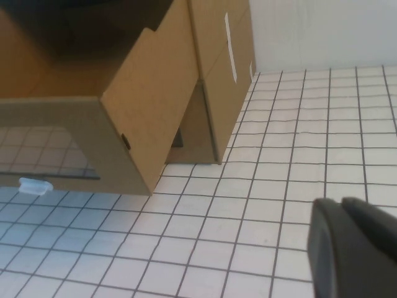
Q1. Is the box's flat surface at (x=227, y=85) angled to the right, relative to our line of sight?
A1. yes

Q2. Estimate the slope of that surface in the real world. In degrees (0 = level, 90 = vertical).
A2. 87°

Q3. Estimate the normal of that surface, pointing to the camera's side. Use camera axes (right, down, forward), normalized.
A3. x=0.95, y=0.04, z=-0.32

